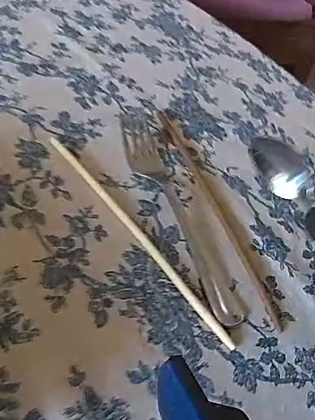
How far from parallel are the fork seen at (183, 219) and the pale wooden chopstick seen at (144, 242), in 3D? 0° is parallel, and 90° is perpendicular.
17°
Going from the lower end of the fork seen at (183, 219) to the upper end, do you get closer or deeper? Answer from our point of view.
Deeper
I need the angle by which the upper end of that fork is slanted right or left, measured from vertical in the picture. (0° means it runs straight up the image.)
Left by 28°
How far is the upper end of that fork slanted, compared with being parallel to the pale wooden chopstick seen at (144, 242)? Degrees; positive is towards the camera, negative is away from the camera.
-11
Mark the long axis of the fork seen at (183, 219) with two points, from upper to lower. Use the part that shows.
(124, 116) and (237, 325)
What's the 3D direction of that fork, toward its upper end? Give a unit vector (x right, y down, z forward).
x=-0.37, y=-0.72, z=0.58
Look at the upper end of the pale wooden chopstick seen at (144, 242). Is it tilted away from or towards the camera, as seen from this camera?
Away
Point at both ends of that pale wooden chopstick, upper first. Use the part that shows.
(51, 137) and (233, 350)
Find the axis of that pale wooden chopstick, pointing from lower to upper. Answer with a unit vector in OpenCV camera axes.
x=-0.62, y=-0.66, z=0.42
